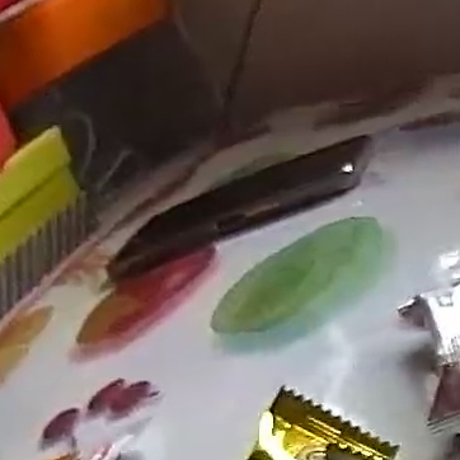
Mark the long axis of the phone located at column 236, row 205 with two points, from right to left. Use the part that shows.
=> column 372, row 154 and column 105, row 267
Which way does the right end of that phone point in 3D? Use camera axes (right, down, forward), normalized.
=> (0.87, -0.31, -0.38)
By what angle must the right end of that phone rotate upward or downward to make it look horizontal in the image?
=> turn it down by 23°
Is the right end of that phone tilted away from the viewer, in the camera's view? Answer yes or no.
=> no
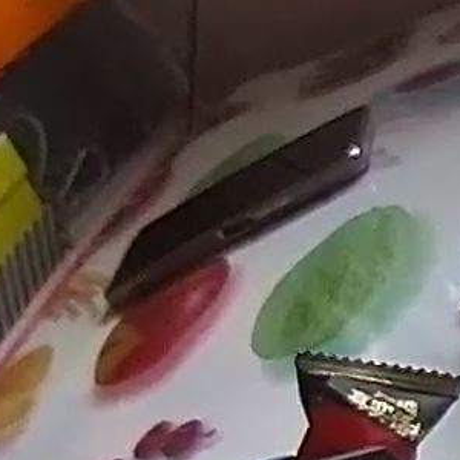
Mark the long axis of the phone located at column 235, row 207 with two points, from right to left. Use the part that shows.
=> column 377, row 130 and column 100, row 293
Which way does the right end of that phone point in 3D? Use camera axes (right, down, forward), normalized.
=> (0.83, -0.44, -0.35)
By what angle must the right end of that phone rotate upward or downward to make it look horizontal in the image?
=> turn it down by 30°
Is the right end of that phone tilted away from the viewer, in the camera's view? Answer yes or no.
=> no
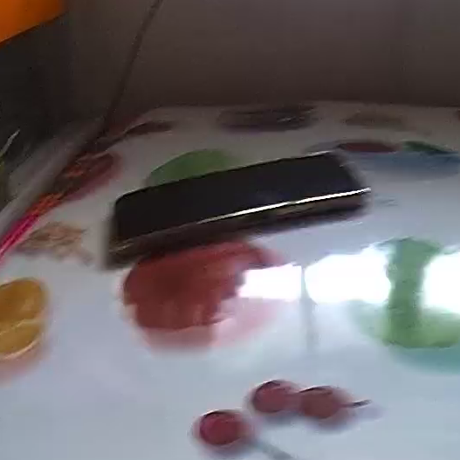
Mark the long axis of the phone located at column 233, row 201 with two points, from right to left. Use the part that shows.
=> column 366, row 174 and column 103, row 240
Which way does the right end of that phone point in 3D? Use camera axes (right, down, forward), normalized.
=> (0.97, -0.23, 0.12)
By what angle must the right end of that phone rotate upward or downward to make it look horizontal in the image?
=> turn it down by 14°
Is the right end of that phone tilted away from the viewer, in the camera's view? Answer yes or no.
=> yes
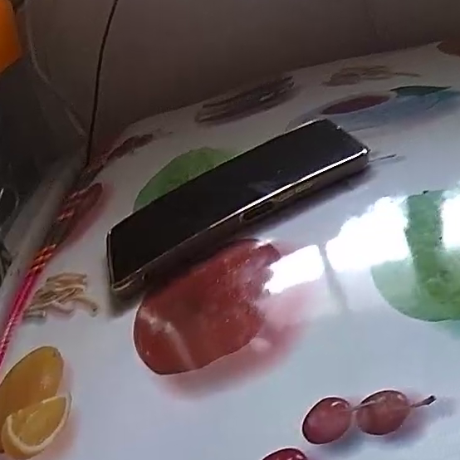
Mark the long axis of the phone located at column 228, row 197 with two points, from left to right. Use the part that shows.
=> column 103, row 276 and column 361, row 133
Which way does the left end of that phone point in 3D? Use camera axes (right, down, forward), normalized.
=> (-0.88, 0.46, -0.05)
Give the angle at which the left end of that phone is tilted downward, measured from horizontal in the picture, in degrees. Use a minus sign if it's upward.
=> 29
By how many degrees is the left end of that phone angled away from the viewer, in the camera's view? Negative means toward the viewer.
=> -5
